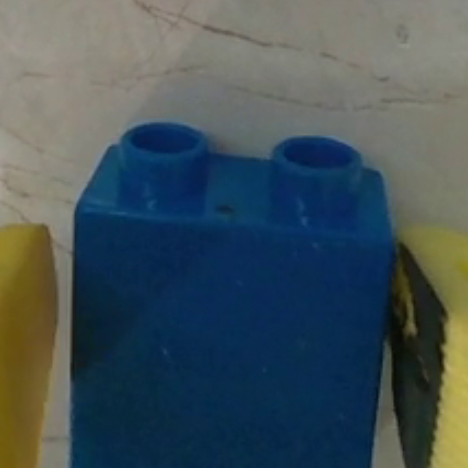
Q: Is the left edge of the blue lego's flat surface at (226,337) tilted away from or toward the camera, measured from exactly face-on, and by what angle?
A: 3° away
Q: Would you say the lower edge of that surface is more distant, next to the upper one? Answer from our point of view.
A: yes
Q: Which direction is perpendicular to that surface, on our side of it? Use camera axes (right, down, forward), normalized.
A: [-0.04, 0.48, -0.88]
